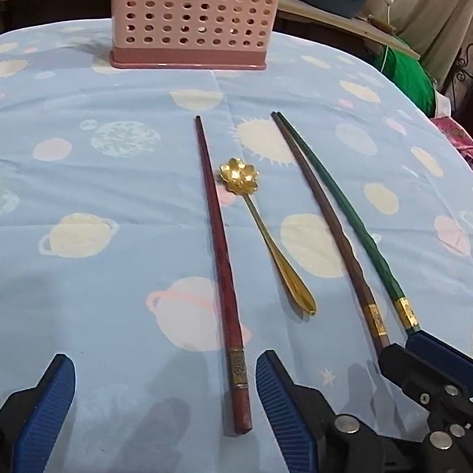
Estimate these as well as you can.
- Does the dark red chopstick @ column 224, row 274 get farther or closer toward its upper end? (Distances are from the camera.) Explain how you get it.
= Ends: upper column 196, row 116; lower column 243, row 433
Axis, lower to upper (right, down, forward): x=-0.15, y=-0.77, z=0.62
Result: farther
